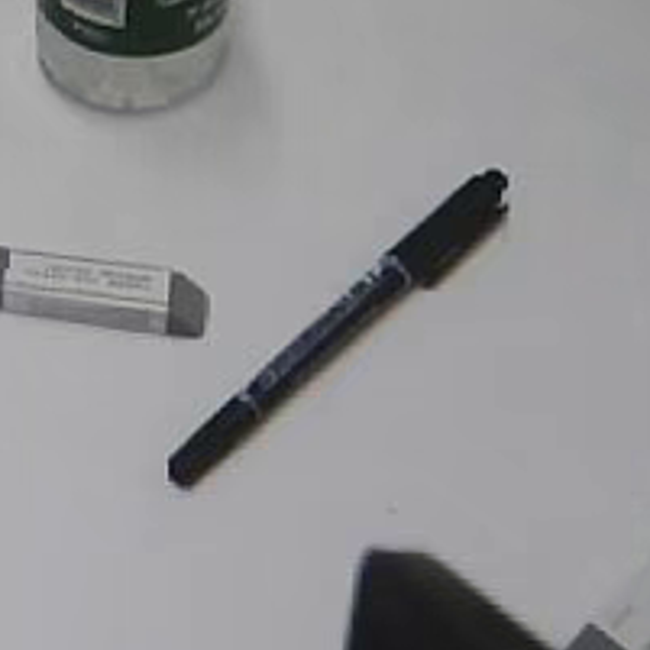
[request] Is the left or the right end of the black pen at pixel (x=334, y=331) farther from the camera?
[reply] the right end
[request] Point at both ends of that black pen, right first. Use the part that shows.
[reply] (x=508, y=178) and (x=169, y=476)
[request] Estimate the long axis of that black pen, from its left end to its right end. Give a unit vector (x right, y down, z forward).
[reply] [0.62, -0.57, 0.54]
